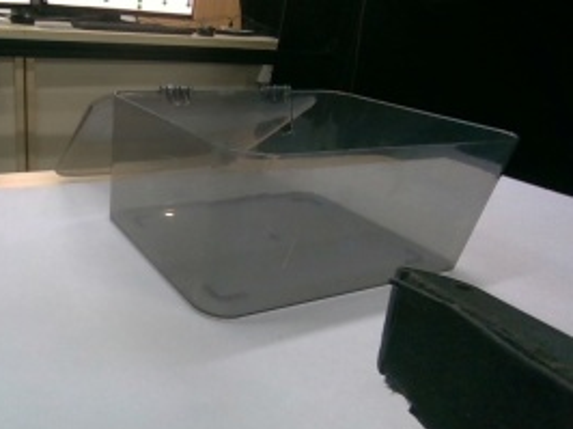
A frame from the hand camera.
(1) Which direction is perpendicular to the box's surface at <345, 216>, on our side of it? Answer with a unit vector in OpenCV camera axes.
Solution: (0.62, 0.41, -0.67)
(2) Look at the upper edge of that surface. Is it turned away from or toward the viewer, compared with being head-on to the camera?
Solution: toward the viewer
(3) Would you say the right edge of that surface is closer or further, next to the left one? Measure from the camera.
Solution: further
